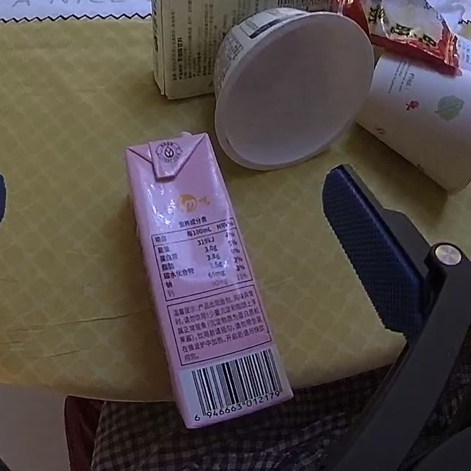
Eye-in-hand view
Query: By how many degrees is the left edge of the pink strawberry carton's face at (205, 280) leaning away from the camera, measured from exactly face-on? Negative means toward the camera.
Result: -6
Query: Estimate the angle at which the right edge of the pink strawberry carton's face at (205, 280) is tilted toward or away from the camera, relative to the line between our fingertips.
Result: 1 deg toward the camera
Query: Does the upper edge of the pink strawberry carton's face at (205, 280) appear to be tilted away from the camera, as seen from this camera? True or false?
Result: True
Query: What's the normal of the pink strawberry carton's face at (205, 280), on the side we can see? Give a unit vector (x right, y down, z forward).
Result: x=0.16, y=-0.34, z=-0.93
